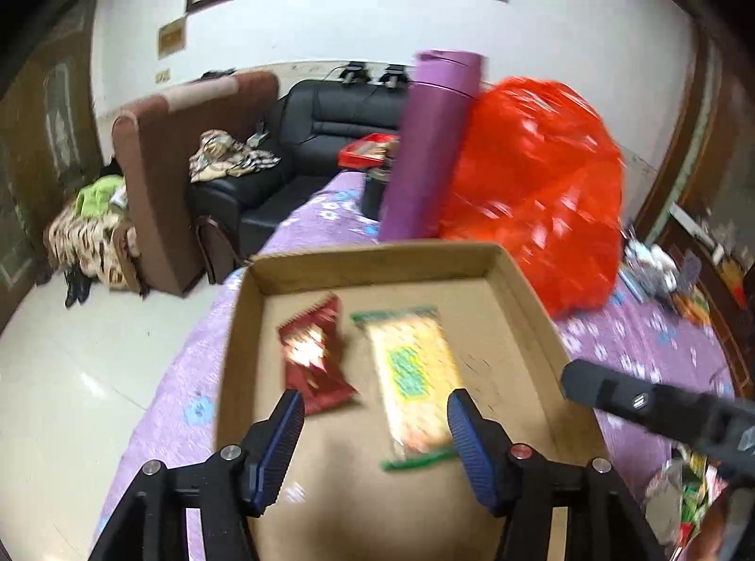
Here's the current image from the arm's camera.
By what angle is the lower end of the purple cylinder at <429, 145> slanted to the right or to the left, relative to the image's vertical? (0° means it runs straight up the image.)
left by 16 deg
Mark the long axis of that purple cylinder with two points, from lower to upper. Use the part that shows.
<400, 246> and <456, 47>
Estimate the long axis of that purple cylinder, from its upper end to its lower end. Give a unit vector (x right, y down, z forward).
x=-0.20, y=0.81, z=0.54
